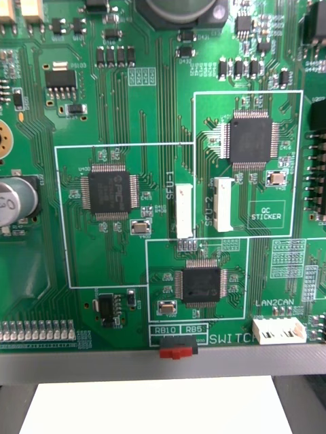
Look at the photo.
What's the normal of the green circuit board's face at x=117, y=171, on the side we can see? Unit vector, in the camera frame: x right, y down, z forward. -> [0.03, 0.22, -0.98]
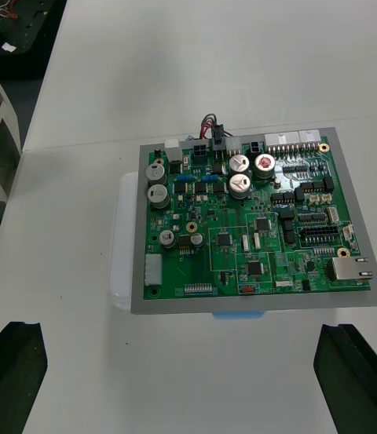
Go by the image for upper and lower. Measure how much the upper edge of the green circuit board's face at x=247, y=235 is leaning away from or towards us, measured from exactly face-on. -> 17 degrees away from us.
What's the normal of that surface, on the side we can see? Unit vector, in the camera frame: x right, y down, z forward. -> [-0.13, -0.35, -0.93]
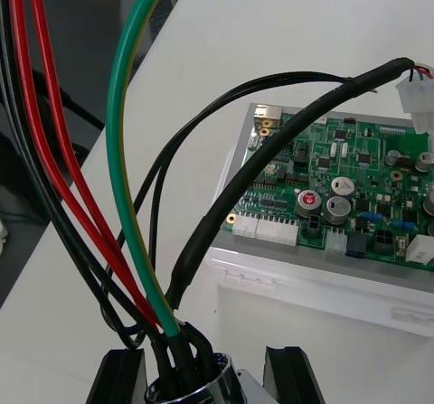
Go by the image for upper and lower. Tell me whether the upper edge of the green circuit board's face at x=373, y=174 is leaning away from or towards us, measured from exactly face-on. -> Away from us.
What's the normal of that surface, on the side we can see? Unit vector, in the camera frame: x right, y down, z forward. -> [-0.14, -0.55, -0.82]
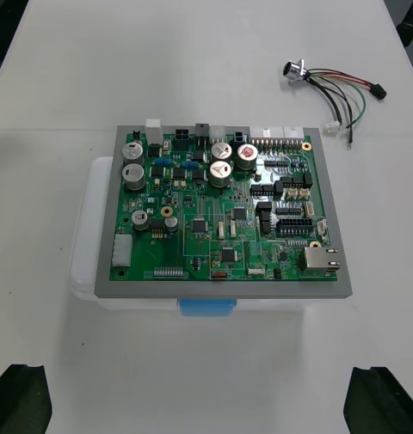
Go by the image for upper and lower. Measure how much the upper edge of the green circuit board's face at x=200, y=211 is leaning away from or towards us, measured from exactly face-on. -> 27 degrees away from us.
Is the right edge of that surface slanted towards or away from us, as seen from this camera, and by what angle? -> 1 degree away from us.
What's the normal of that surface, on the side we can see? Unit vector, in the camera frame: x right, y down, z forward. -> [0.03, -0.43, -0.90]
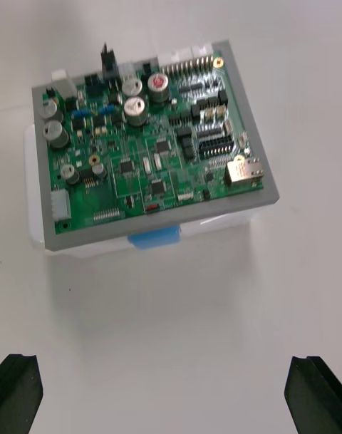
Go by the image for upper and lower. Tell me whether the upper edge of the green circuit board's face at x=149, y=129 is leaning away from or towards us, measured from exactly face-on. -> Away from us.
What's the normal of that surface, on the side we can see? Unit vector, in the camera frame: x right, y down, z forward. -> [-0.08, -0.26, -0.96]
